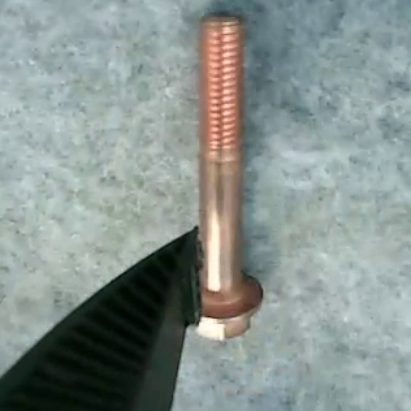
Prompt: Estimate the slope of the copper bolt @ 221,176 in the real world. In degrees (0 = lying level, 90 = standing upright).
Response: 1°

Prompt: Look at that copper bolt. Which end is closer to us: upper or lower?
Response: The upper end

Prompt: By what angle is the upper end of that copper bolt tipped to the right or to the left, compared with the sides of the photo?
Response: To the left by 1°

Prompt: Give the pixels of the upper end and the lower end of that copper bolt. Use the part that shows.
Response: 219,16 and 224,338

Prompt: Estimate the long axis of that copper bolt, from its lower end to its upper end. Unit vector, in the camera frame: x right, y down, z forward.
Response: (-0.03, -0.88, -0.48)

